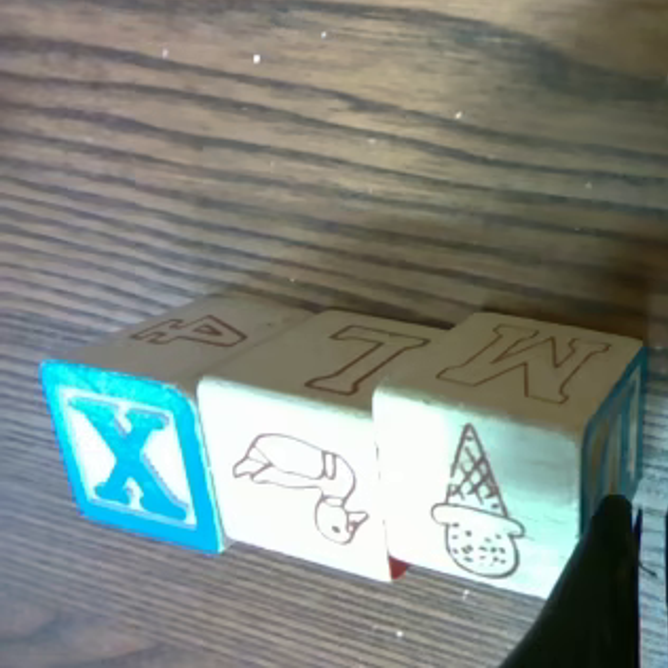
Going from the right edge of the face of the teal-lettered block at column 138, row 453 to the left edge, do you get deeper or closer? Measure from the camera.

deeper

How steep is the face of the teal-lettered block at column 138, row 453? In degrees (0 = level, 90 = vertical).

3 degrees

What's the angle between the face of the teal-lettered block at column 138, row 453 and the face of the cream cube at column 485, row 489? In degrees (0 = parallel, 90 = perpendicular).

4 degrees

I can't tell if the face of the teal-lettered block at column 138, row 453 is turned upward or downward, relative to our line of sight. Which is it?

downward

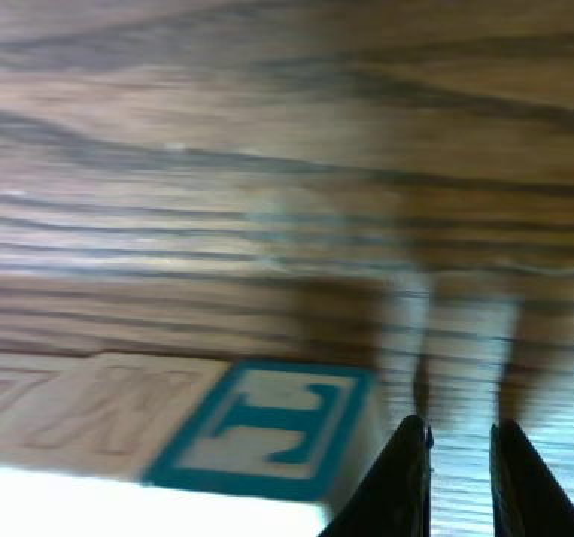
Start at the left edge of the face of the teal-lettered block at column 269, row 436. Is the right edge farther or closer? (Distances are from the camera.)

closer

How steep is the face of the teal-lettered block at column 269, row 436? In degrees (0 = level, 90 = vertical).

88 degrees

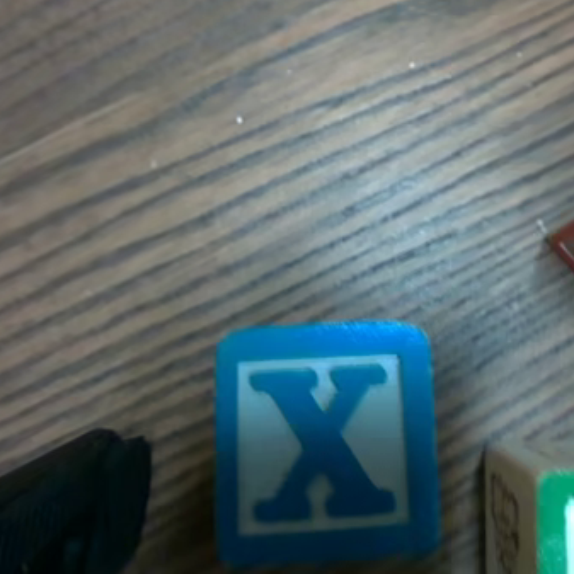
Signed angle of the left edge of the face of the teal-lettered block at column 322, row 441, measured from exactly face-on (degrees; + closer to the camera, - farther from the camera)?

-3

